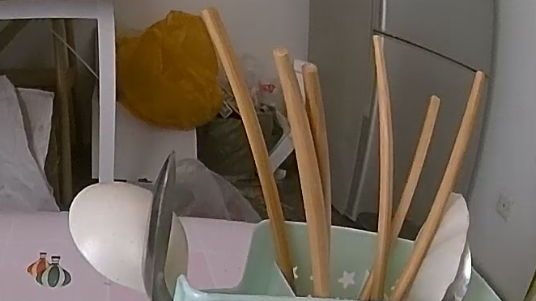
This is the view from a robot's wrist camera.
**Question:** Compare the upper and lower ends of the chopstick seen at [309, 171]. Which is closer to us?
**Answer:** the upper end

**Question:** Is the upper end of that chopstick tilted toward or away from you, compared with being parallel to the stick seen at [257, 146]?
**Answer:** toward me

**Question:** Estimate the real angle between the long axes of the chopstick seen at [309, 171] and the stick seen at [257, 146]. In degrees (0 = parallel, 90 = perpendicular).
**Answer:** 22°

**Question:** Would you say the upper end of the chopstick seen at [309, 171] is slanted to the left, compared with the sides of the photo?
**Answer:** yes

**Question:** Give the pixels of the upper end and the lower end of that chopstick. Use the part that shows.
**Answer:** [280, 48] and [323, 297]

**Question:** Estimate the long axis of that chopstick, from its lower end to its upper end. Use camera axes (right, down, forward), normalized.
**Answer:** [-0.17, -0.82, -0.54]

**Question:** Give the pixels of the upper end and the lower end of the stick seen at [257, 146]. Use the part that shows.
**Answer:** [207, 8] and [289, 291]

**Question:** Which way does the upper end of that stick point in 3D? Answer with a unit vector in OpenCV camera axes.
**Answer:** [-0.22, -0.95, -0.20]

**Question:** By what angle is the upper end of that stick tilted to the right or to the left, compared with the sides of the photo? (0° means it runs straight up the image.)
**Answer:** to the left by 16°

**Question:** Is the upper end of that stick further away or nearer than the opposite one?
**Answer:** nearer

